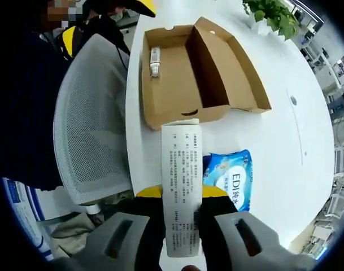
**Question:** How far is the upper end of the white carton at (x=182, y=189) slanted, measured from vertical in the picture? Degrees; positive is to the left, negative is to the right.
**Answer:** 1

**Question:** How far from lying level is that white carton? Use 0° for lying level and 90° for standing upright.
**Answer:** 0 degrees.

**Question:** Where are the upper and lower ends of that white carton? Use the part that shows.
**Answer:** (x=180, y=118) and (x=183, y=257)

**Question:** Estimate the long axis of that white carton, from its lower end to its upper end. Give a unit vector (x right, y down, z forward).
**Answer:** [0.00, -0.99, 0.16]

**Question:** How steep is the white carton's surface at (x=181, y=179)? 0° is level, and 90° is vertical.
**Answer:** 1 degree.

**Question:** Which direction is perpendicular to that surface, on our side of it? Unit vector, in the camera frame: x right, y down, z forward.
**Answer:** [-0.06, -0.15, -0.99]

